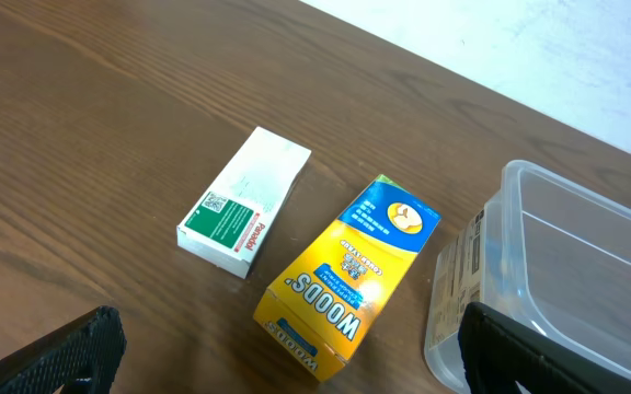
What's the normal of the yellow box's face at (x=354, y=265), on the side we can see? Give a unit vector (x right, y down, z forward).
[0.30, -0.62, -0.72]
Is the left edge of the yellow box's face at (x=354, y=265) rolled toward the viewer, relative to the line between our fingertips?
yes
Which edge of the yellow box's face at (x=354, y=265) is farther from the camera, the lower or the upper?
the upper edge
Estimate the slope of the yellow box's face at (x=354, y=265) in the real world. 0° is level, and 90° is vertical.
1°
